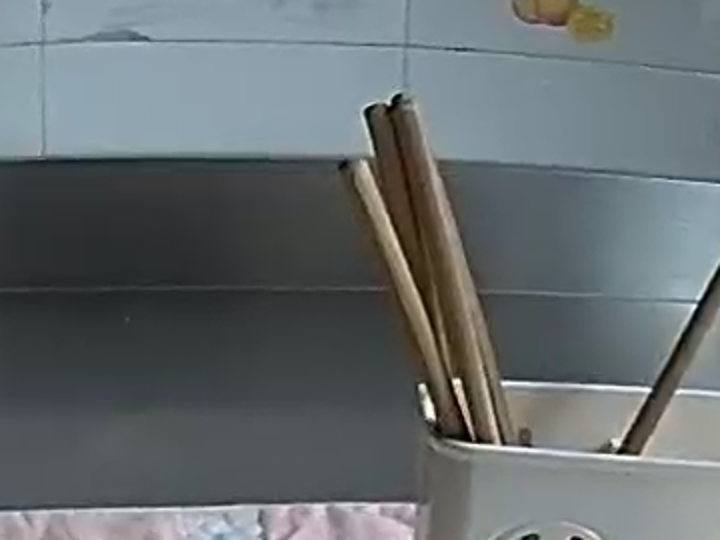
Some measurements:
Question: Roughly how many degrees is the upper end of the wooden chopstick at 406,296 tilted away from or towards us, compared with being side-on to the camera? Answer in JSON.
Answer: {"direction": "towards", "degrees": 29}

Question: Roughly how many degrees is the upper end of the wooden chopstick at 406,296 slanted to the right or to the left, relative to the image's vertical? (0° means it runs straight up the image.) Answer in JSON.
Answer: {"direction": "left", "degrees": 20}

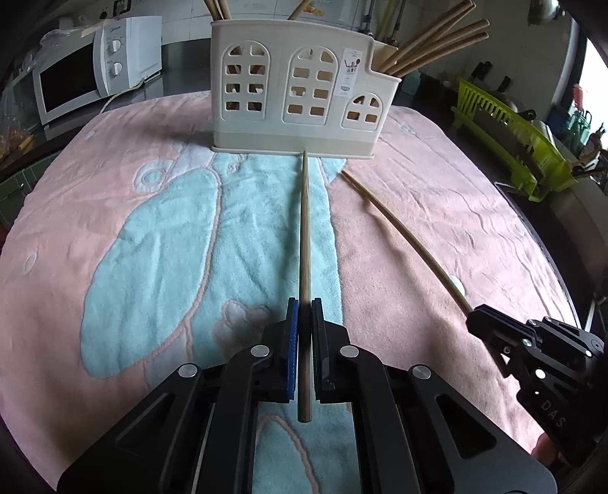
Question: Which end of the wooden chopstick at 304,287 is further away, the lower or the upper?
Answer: upper

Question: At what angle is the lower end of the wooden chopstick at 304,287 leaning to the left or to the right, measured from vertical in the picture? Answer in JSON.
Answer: {"direction": "none", "degrees": 0}

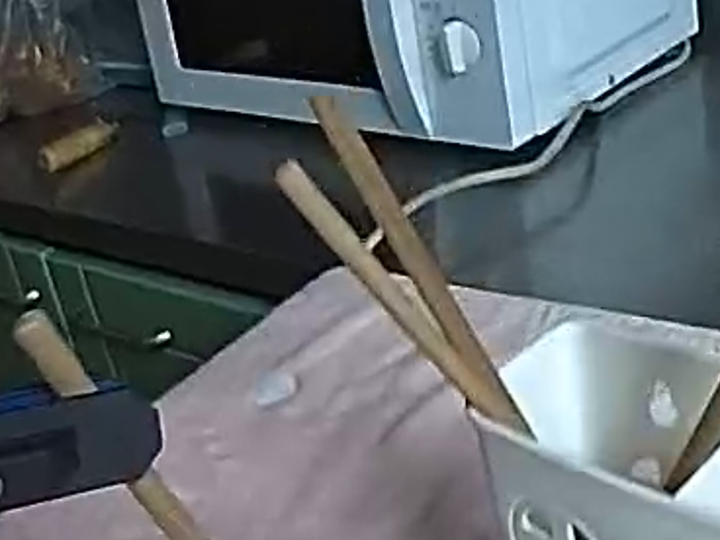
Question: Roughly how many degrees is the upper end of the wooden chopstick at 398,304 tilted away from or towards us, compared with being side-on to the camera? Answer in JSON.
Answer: {"direction": "towards", "degrees": 16}

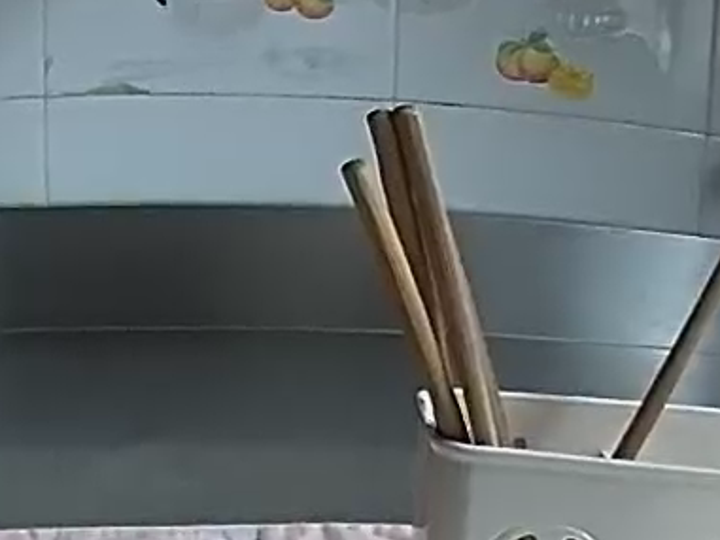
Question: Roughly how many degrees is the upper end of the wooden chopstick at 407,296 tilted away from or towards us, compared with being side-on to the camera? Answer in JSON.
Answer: {"direction": "towards", "degrees": 30}

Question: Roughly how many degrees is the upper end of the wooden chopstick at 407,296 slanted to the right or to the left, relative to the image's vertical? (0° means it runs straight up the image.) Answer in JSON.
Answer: {"direction": "left", "degrees": 21}

